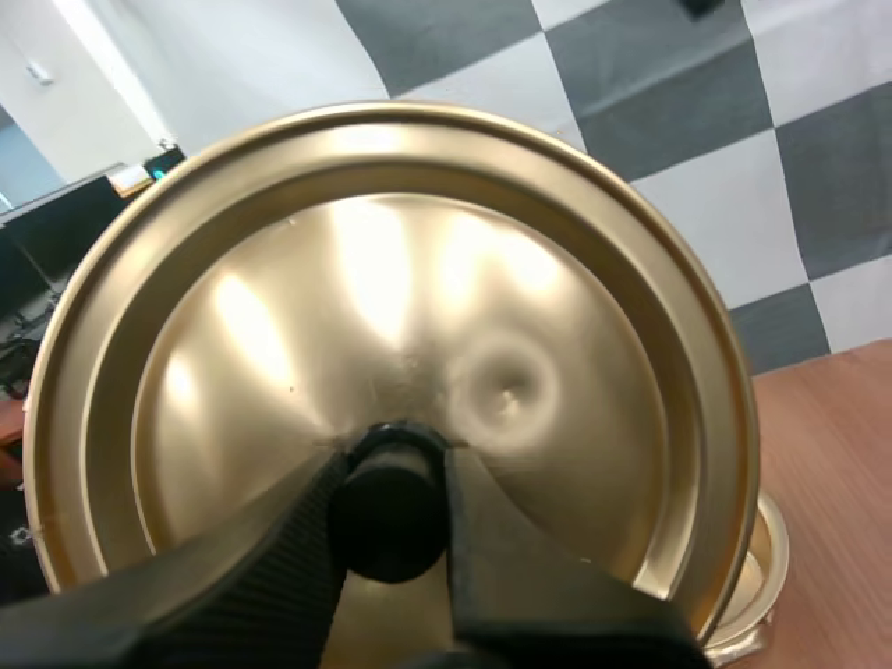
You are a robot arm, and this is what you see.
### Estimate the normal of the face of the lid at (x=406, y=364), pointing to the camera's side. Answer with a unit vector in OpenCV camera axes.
[-0.02, -0.01, -1.00]

